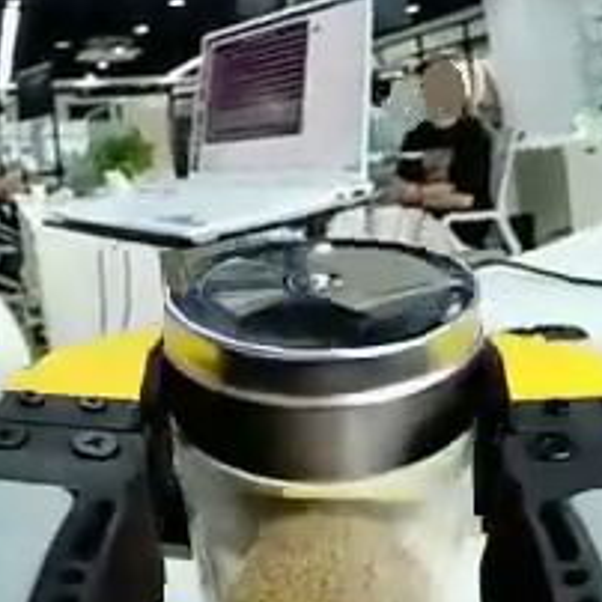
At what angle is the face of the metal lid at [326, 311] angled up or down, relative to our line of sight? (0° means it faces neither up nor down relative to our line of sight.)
up by 61 degrees
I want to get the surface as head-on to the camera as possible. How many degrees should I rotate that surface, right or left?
turn it left by 3 degrees
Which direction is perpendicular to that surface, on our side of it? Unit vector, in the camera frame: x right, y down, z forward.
[0.02, -0.88, -0.47]
